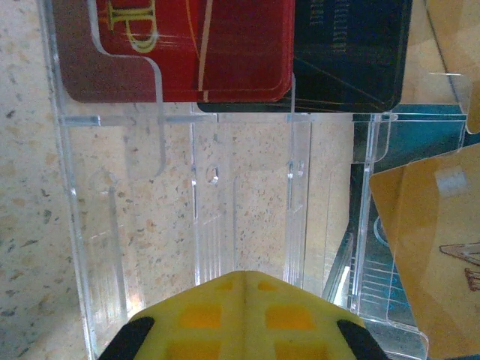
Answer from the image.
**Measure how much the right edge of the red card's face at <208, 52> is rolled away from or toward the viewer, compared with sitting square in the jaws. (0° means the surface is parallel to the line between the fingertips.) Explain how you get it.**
Normal (right, down, forward): [-0.05, 0.26, -0.97]
Line between the fingertips: [1.00, 0.00, -0.02]
Result: toward by 1°

